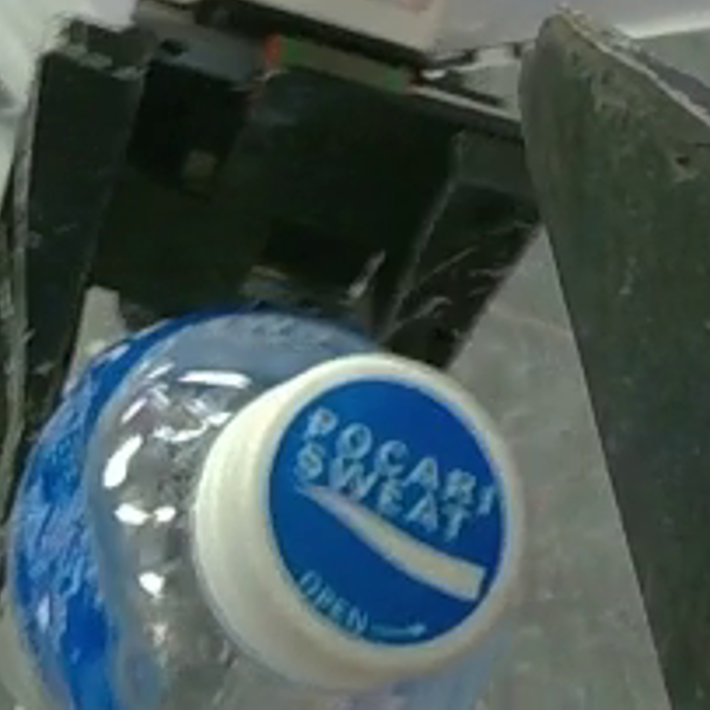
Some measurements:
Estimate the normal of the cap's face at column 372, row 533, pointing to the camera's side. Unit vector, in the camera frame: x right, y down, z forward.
(0.22, -0.12, -0.97)

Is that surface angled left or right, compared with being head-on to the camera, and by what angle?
13 degrees right.

